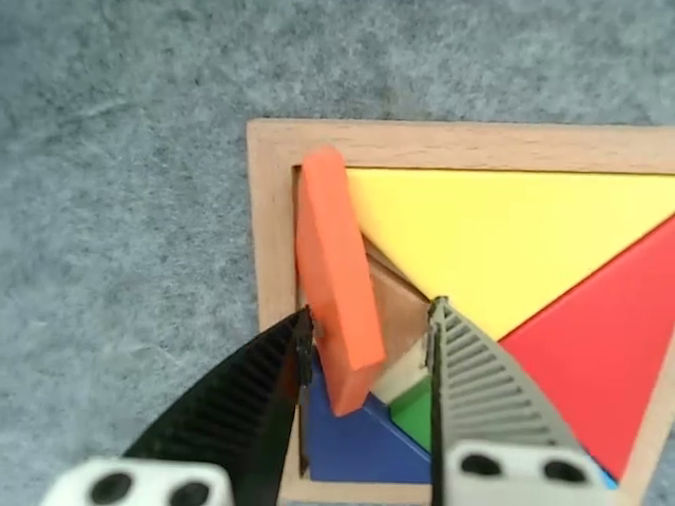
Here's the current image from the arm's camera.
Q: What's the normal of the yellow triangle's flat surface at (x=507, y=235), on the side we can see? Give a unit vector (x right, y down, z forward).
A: (0.00, 0.38, -0.92)
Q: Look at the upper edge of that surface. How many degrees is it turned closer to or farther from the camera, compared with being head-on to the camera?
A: Closer by 21°.
